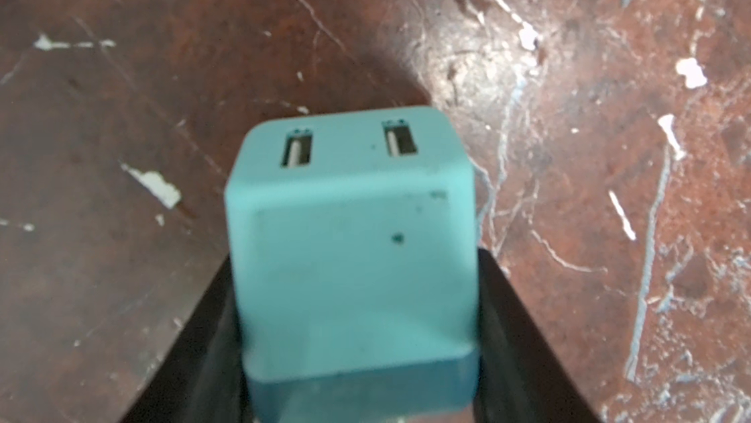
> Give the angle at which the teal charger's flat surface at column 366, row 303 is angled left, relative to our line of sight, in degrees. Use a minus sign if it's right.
-5
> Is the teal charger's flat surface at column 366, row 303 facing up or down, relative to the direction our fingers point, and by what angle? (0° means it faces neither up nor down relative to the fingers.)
17 deg up
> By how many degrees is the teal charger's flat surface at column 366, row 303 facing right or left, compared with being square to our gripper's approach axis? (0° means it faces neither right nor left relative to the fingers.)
4 deg right
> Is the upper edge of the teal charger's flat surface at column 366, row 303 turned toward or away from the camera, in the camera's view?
toward
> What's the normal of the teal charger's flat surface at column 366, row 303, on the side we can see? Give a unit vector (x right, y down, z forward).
x=0.08, y=0.52, z=-0.85
